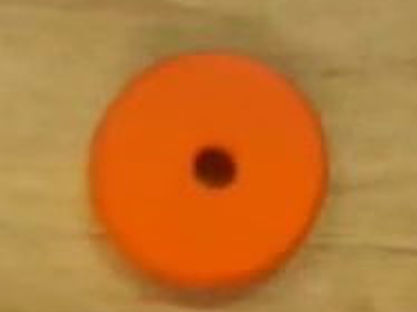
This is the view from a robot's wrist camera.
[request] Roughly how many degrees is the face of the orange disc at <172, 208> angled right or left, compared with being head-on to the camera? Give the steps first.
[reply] Normal (right, down, forward): [0.10, -0.17, -0.98]
Result: Right by 5 degrees
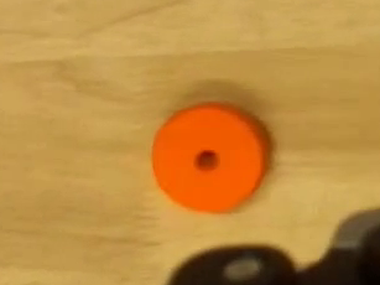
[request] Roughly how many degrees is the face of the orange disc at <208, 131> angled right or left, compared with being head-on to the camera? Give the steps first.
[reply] Normal (right, down, forward): [-0.24, 0.20, -0.95]
Result: Left by 13 degrees
